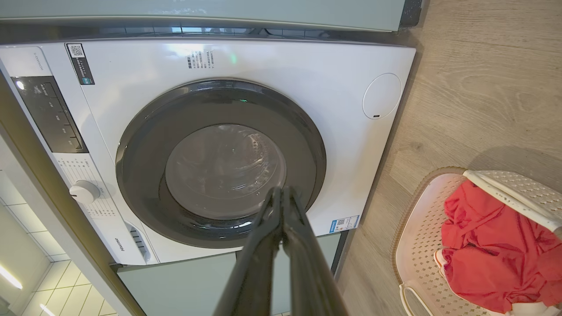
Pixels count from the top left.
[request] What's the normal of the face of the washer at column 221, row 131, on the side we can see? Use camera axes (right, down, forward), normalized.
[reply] [0.21, 0.50, -0.84]
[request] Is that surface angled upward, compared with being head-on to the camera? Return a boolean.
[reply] false
